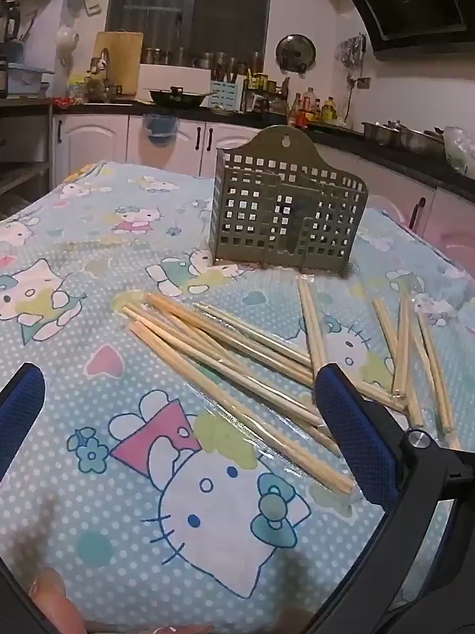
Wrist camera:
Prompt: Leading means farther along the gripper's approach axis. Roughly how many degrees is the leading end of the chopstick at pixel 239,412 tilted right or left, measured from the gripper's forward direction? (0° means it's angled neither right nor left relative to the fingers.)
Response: 43 degrees left

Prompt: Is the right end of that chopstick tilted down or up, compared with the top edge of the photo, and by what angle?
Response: 38 degrees down

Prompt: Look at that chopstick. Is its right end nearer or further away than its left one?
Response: nearer

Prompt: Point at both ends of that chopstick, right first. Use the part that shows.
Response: 350,492 and 131,323

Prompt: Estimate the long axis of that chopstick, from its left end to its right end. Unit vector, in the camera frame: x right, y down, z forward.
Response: [0.76, 0.48, -0.44]

